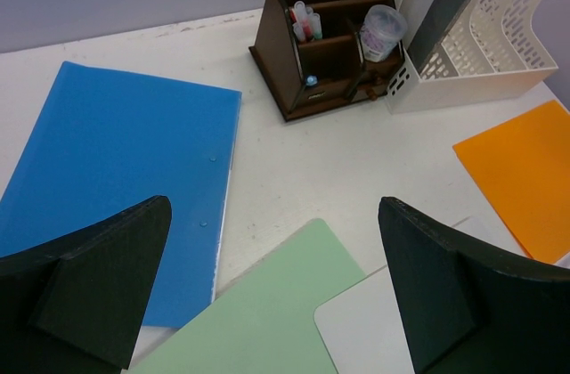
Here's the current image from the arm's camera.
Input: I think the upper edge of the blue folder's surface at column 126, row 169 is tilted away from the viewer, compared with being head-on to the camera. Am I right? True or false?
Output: True.
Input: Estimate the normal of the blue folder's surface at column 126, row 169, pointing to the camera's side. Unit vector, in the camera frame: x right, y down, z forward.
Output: (0.21, -0.37, -0.91)
